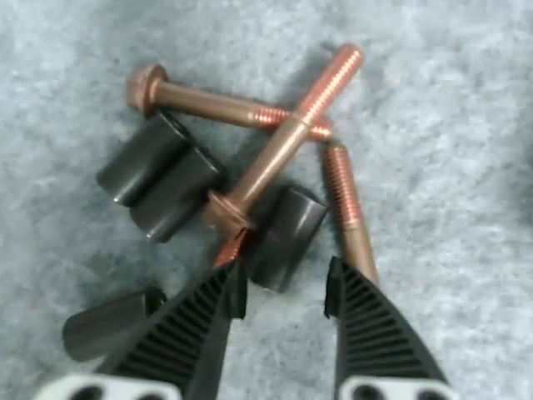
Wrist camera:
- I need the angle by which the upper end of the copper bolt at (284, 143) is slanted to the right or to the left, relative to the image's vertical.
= 37 deg right.
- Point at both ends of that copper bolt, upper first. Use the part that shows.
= (357, 47) and (217, 231)
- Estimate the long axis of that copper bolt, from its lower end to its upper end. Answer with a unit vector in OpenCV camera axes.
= (0.61, -0.79, -0.03)
